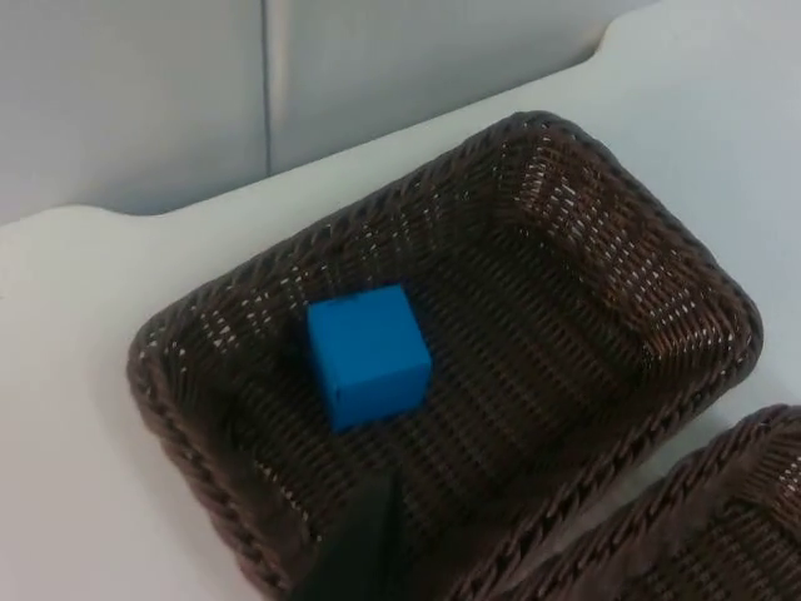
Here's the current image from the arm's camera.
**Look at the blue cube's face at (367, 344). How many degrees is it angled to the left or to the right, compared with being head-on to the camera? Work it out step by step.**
Normal (right, down, forward): x=0.09, y=-0.50, z=-0.86
Result: 4 degrees right

